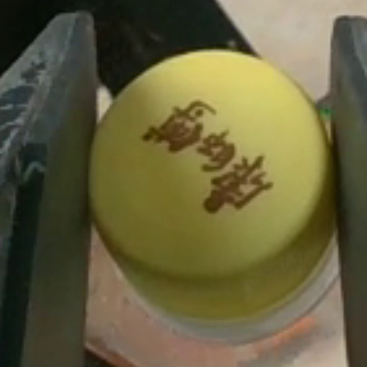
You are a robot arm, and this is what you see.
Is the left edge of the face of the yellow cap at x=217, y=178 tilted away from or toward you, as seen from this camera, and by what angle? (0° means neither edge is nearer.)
away from me by 7 deg
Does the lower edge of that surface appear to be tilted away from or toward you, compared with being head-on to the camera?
toward me
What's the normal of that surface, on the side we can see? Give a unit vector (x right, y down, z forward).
(-0.13, -0.31, -0.94)
